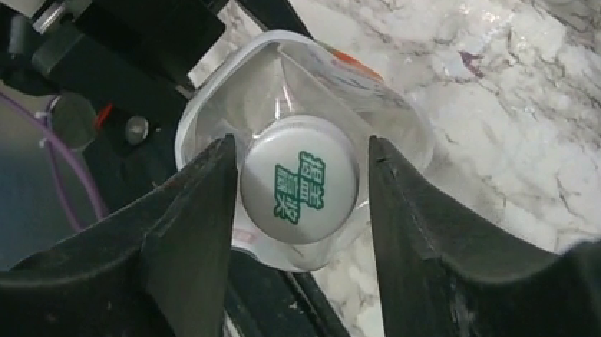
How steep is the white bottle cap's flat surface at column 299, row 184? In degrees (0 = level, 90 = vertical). 32°
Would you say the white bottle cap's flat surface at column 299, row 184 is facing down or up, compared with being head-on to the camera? down
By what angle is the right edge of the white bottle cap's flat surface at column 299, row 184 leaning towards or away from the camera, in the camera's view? 1° towards the camera
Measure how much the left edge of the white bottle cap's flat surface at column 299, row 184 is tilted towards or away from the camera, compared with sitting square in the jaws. 2° towards the camera
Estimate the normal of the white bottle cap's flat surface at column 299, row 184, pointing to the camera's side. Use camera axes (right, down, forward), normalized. [-0.01, 0.18, -0.98]
